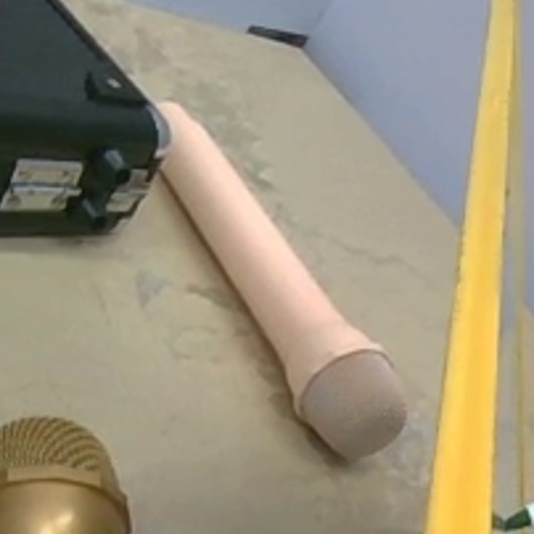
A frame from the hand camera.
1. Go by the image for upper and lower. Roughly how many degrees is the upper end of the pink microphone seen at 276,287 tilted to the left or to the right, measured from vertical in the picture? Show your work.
Ends: upper 154,107; lower 385,446
Result: To the left by 34°
